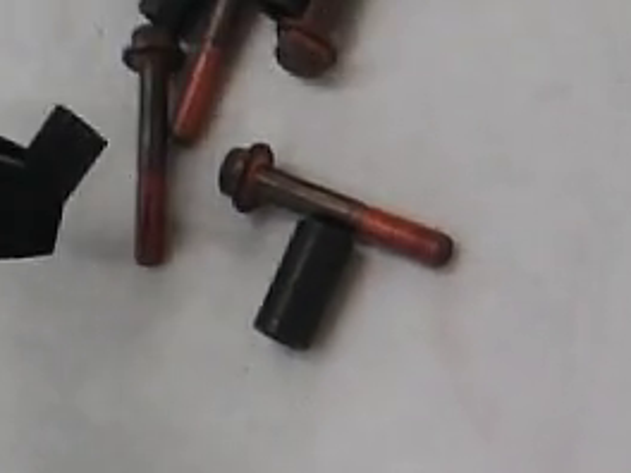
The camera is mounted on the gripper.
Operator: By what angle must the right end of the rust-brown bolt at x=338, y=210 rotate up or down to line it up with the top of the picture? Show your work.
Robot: Ends: right x=455, y=254; left x=222, y=165
Result: turn it 21° up
